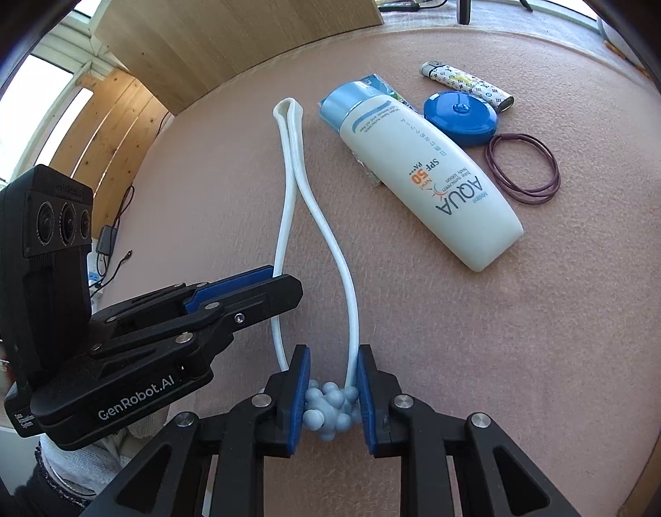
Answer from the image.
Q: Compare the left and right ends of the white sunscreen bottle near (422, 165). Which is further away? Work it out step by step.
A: Ends: right (498, 256); left (330, 90)
Axis, left to right (right, down, forward): x=0.52, y=0.78, z=-0.34
Result: Left.
